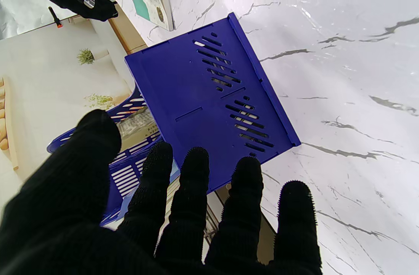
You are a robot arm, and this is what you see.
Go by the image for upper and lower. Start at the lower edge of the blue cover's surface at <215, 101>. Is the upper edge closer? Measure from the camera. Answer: No.
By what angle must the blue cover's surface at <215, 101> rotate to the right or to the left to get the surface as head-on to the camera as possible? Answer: Turn it left by 17°.
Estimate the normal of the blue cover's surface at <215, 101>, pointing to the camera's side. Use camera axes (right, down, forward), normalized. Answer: x=0.25, y=-0.15, z=-0.96
